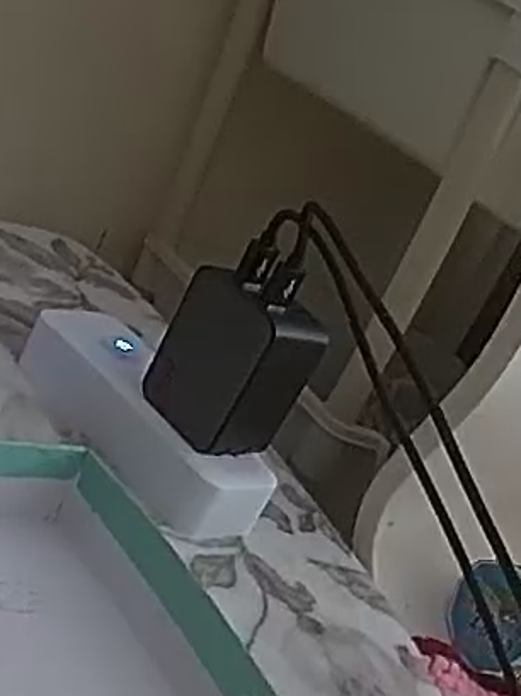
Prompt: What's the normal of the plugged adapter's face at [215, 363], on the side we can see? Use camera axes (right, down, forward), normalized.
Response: (-0.56, -0.01, -0.83)

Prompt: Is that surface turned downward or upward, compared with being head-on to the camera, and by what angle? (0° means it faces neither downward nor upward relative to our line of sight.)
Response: 1 degree down

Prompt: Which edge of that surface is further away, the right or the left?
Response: left

